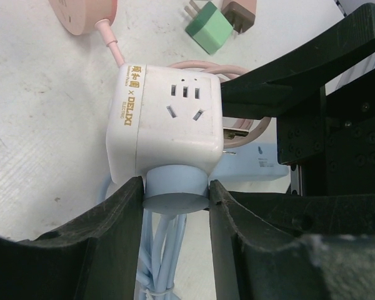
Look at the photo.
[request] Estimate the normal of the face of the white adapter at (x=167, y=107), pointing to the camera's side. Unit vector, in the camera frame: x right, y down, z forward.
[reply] x=0.16, y=-0.46, z=-0.87
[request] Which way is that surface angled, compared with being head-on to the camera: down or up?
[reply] Up
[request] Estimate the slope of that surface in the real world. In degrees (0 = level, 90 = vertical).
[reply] 27 degrees
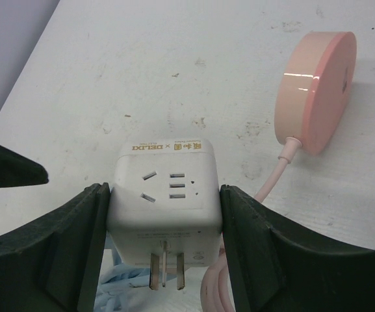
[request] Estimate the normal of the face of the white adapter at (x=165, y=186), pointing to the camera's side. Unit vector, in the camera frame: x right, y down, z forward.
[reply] x=-0.03, y=-0.66, z=-0.75
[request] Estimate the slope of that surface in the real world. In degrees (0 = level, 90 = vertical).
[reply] 29 degrees
